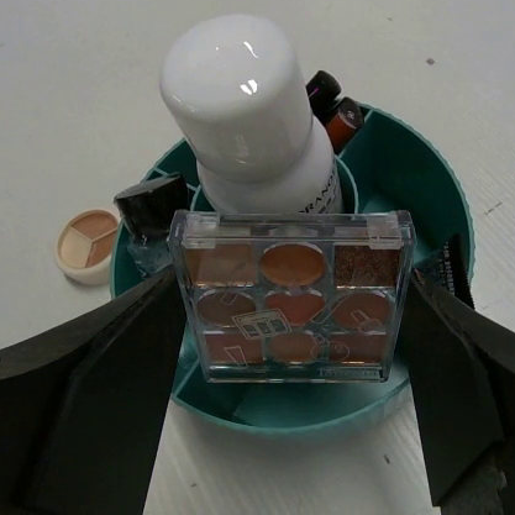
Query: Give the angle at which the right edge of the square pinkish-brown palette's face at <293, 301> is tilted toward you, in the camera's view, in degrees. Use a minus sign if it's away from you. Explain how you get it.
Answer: Normal (right, down, forward): (-0.08, 0.67, -0.74)
Result: 2
